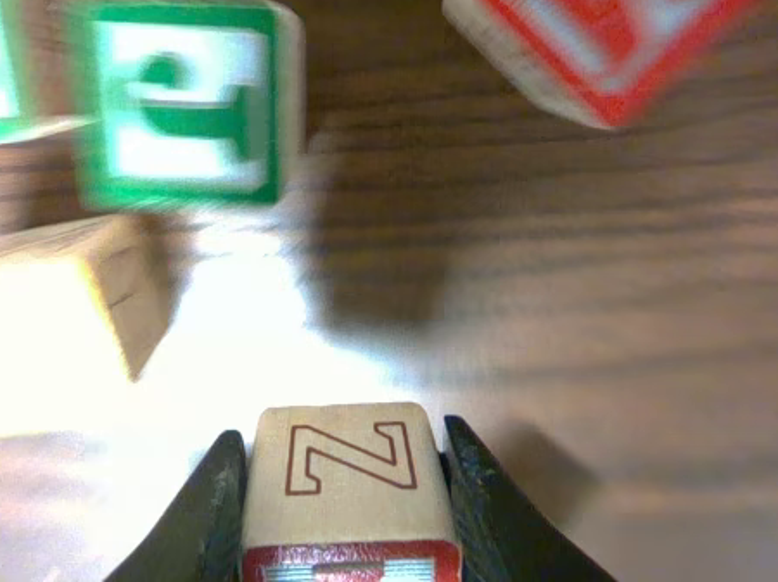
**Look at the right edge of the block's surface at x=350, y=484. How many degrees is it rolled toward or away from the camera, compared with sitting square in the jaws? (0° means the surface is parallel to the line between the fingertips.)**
0 degrees

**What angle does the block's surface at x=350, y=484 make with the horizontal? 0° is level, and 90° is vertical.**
85 degrees

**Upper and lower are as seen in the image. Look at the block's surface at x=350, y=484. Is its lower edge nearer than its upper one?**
Yes

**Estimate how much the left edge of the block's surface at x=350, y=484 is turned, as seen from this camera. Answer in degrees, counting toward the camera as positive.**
2

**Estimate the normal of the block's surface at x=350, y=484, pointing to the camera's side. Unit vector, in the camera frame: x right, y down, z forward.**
[0.05, -0.87, -0.49]

